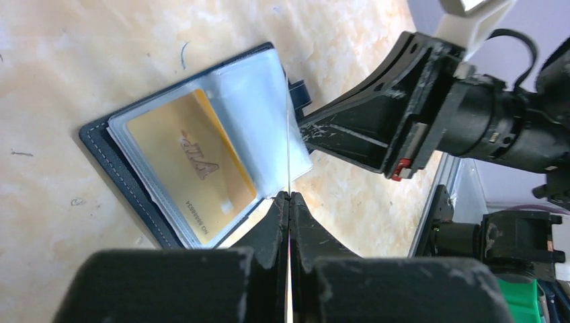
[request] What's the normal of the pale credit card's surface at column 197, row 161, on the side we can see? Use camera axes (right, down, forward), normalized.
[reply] x=0.66, y=-0.08, z=-0.75
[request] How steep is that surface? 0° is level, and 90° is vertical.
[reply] 3 degrees
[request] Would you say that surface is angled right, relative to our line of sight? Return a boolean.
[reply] true
